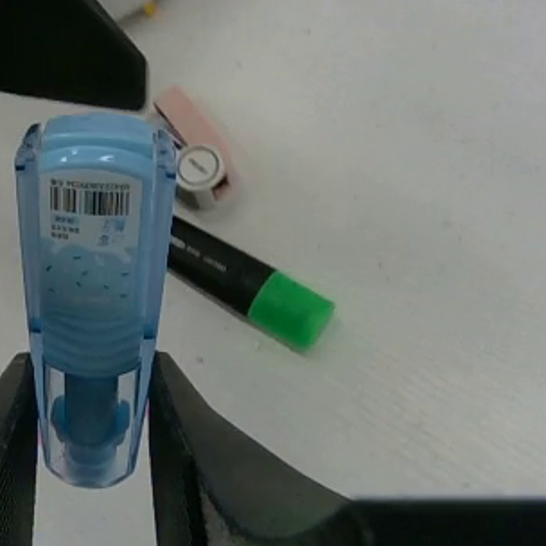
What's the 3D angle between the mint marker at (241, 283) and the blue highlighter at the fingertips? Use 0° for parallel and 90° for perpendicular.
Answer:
81 deg
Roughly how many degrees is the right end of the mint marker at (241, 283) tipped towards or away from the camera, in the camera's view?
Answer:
towards by 16 deg
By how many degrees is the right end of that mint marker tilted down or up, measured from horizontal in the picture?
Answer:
down by 31 deg
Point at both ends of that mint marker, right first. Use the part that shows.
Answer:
(322, 332) and (162, 236)
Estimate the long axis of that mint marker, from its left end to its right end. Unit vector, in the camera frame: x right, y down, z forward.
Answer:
[0.83, 0.49, -0.24]
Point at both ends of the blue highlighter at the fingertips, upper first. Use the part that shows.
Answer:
(98, 113) and (85, 487)
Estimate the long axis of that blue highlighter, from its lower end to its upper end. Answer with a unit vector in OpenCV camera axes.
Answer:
[0.16, -0.84, -0.52]
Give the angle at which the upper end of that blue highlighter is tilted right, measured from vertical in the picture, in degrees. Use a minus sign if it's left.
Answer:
2
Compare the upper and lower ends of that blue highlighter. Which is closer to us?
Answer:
upper
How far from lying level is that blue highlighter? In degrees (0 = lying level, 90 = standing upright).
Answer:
47 deg
